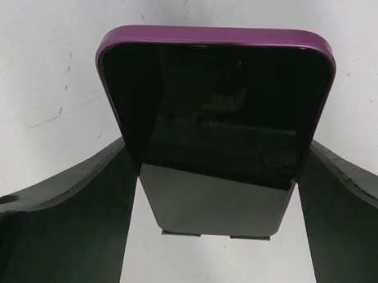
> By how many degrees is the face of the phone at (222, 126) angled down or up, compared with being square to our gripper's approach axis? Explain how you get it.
Normal (right, down, forward): (-0.12, 0.80, -0.58)
Fingers: (0.06, -0.84, 0.54)
Result: Up by 4°.
